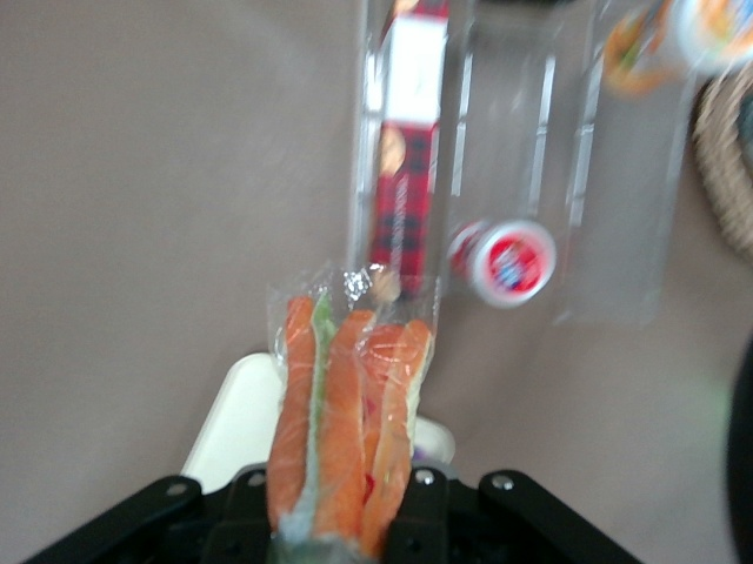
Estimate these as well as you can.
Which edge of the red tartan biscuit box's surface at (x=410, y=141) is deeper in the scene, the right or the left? right
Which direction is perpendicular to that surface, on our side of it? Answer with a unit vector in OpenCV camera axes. x=0.10, y=0.20, z=-0.98
